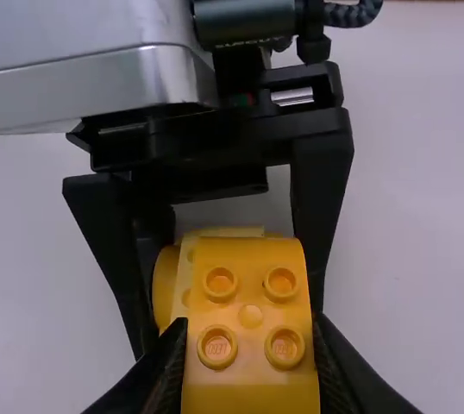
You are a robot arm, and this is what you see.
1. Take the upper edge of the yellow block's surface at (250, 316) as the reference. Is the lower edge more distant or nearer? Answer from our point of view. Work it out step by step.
Normal (right, down, forward): [-0.04, -0.60, -0.80]
Result: nearer
